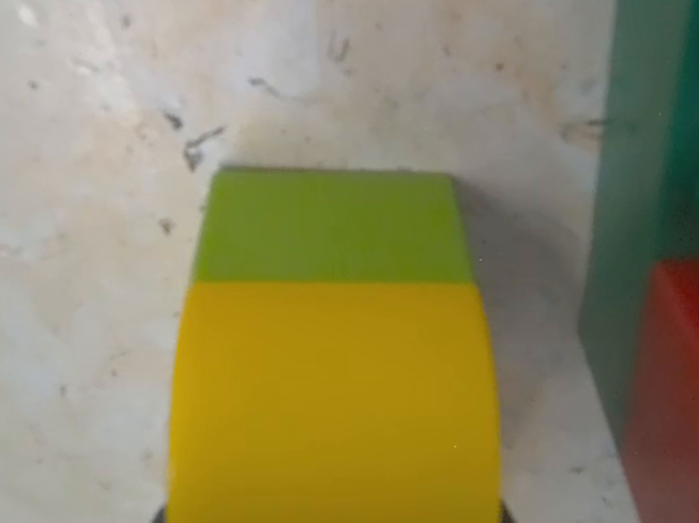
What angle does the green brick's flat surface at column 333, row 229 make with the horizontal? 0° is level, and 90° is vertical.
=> 82°
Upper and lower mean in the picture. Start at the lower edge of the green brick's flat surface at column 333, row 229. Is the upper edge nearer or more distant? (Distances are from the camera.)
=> more distant
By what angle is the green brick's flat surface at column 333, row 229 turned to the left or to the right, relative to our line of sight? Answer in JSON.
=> {"direction": "none", "degrees": 0}
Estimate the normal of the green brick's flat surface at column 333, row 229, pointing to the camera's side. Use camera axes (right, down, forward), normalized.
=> (0.02, -0.64, -0.77)
